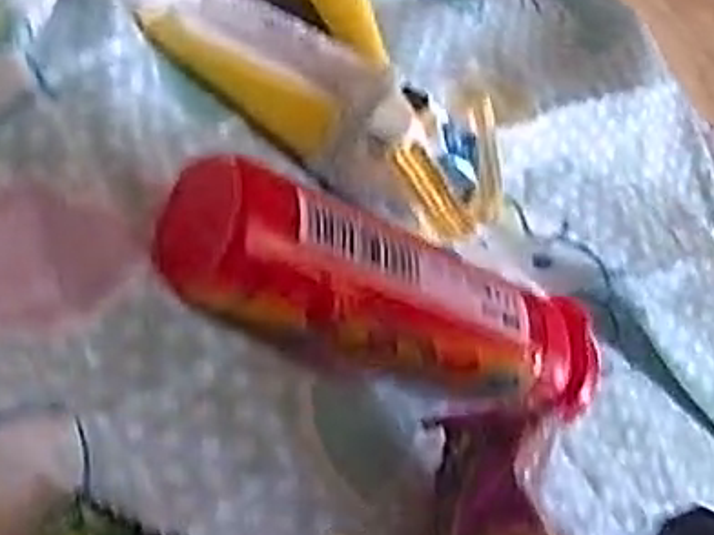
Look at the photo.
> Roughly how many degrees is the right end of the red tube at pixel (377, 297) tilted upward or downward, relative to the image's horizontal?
22 degrees downward
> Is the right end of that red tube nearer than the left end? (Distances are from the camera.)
Nope
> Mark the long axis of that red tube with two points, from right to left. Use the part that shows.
(594, 388) and (158, 209)
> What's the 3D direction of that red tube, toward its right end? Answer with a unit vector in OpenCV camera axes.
x=0.81, y=0.33, z=0.48
